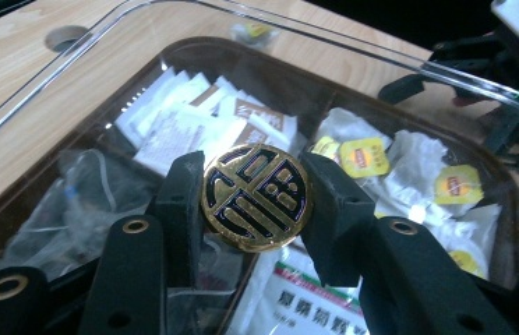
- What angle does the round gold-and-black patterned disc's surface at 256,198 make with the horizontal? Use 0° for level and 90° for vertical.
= 14 degrees
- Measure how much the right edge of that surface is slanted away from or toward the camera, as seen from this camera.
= away from the camera by 4 degrees
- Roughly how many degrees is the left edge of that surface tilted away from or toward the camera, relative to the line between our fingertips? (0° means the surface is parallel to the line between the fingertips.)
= away from the camera by 2 degrees
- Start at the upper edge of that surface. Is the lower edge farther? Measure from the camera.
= no
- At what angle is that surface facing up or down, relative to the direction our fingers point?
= up by 38 degrees
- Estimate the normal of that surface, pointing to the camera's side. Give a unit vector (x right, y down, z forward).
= (0.08, -0.35, -0.93)
